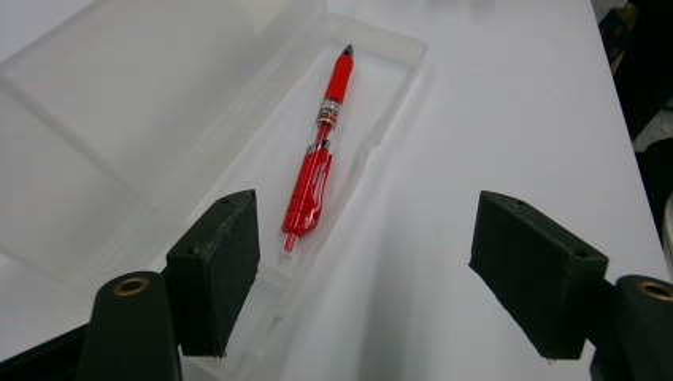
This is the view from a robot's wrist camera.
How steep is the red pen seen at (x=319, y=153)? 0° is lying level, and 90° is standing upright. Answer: 0°
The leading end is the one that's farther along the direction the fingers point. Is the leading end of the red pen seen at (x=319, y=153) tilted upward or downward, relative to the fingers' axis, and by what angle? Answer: 43° up
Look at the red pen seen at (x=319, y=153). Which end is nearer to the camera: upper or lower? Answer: lower
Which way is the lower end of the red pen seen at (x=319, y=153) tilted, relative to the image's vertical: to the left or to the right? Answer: left
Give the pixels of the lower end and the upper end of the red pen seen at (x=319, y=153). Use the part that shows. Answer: (x=290, y=255) and (x=349, y=45)
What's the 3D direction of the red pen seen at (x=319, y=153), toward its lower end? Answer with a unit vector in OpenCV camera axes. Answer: (-0.20, 0.85, -0.49)
